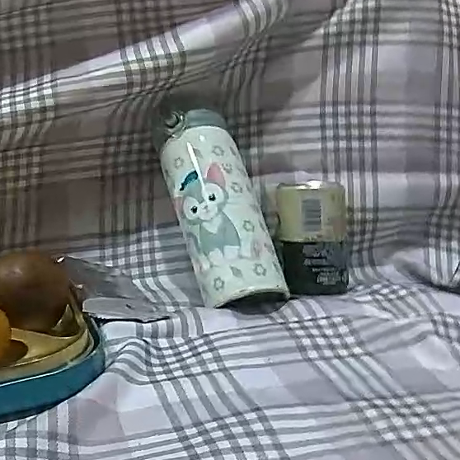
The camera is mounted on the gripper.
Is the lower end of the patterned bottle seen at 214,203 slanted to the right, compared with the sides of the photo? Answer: yep
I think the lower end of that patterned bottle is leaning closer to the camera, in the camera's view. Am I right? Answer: yep
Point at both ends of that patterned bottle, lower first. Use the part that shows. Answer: 246,308 and 177,100
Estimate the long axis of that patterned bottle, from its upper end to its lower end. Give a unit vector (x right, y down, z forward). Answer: (0.26, 0.87, -0.41)
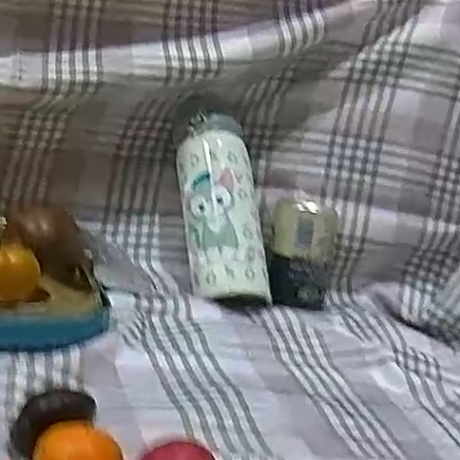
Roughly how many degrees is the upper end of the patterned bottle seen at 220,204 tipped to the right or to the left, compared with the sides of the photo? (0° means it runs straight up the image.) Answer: 7° left
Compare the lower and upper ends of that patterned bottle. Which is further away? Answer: upper
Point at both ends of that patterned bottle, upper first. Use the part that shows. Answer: 205,100 and 232,309
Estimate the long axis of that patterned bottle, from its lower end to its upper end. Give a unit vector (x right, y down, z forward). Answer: (-0.09, -0.91, 0.41)
